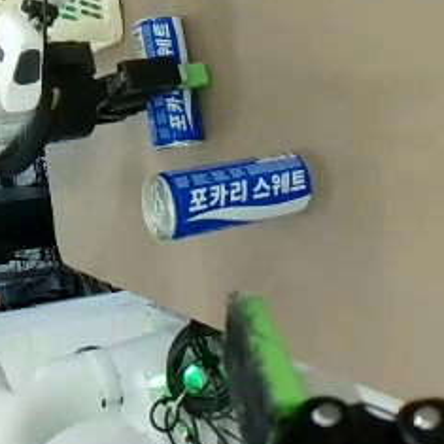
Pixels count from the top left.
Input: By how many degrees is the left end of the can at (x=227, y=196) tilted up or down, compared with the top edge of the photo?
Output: down by 9°
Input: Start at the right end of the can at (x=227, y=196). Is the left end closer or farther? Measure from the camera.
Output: closer
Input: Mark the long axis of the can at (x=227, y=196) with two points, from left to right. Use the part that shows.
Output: (x=143, y=209) and (x=311, y=183)
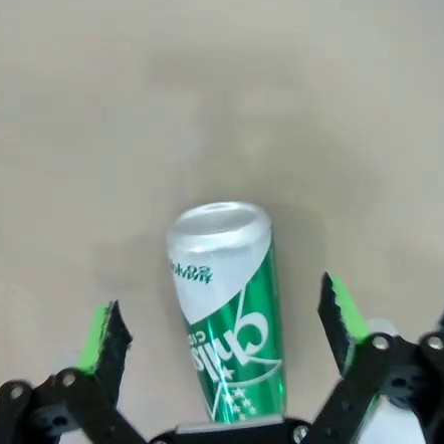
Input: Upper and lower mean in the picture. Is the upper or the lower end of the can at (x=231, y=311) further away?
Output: the lower end
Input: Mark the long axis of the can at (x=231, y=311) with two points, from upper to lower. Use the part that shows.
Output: (x=214, y=202) and (x=247, y=419)
